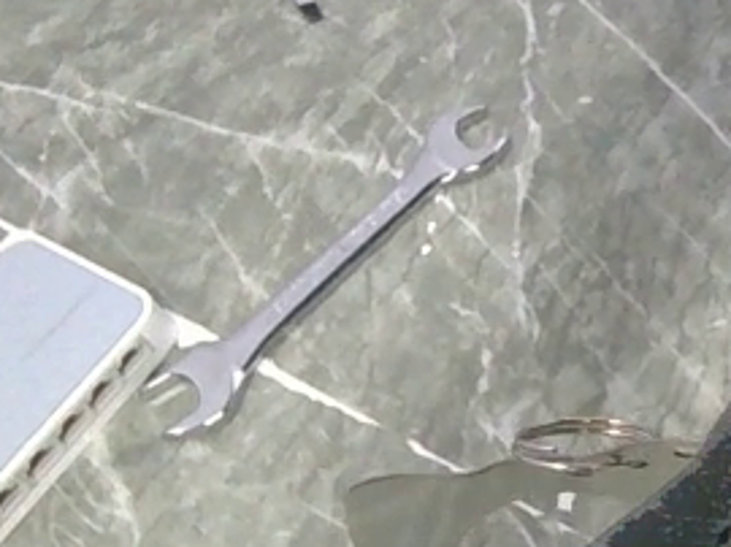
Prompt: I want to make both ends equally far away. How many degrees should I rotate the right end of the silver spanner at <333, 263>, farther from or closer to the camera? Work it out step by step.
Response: Ends: right <491, 115>; left <159, 427>
Axis, left to right (right, down, forward): [0.68, -0.70, 0.19]
Result: turn it 11° closer to the camera

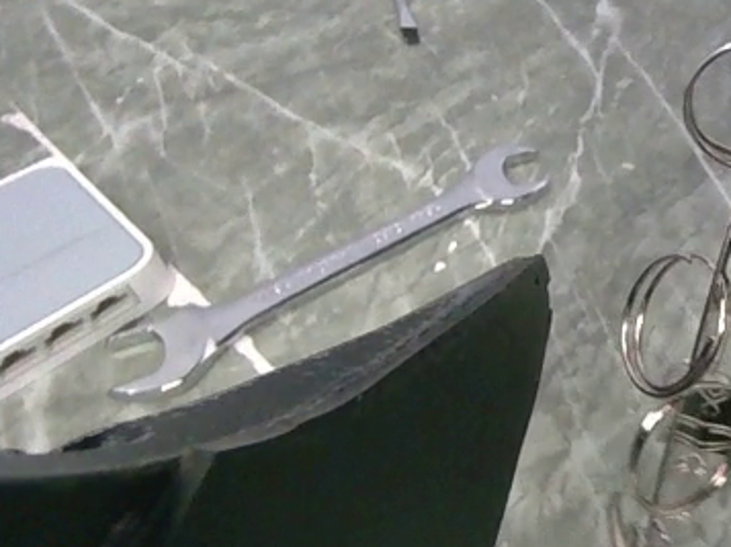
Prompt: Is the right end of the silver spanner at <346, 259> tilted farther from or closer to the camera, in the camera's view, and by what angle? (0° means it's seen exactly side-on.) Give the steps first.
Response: Ends: right <540, 158>; left <105, 383>
Axis, left to right (right, down, forward): [0.86, -0.49, 0.14]
Result: 8° farther

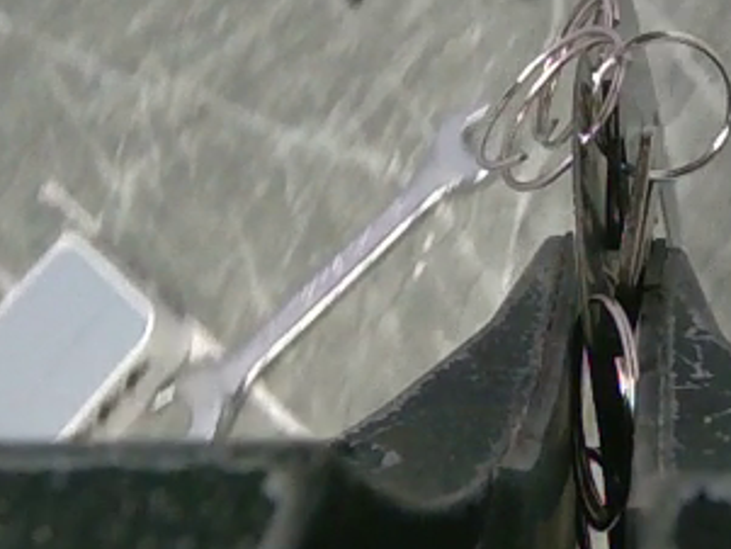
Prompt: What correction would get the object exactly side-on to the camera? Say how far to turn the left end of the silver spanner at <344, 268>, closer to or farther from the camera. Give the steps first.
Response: Ends: left <178, 427>; right <494, 125>
Axis, right to left (right, down, forward): [-0.71, 0.70, 0.11]
Result: turn it 7° closer to the camera

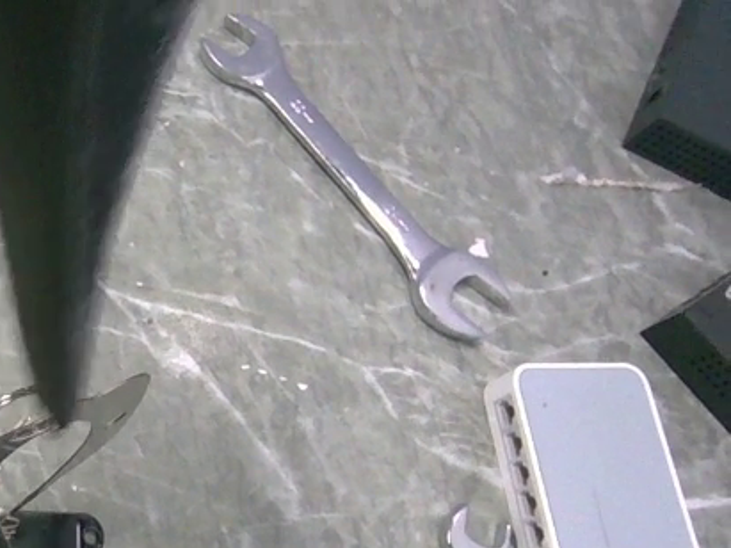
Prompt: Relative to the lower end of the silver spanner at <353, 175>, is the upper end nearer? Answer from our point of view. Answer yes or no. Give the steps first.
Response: Ends: upper <220, 22>; lower <488, 333>
Axis, lower to upper (right, down, forward): [-0.61, -0.78, 0.12]
Result: no

